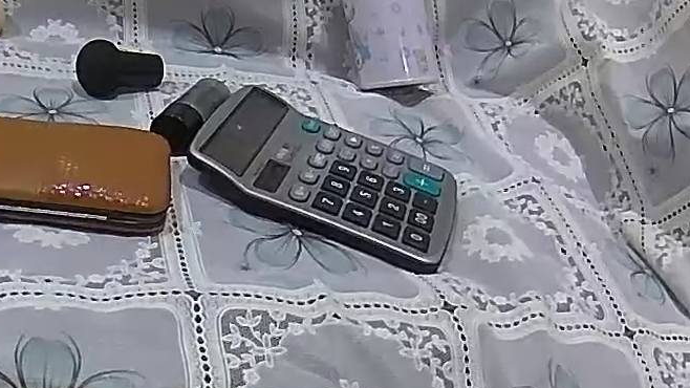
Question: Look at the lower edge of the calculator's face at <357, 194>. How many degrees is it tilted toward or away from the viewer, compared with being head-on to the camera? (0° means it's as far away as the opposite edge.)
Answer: 58° toward

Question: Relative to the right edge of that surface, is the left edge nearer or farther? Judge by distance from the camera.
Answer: Nearer

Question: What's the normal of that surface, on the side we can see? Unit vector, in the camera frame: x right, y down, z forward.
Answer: [0.27, -0.82, -0.51]

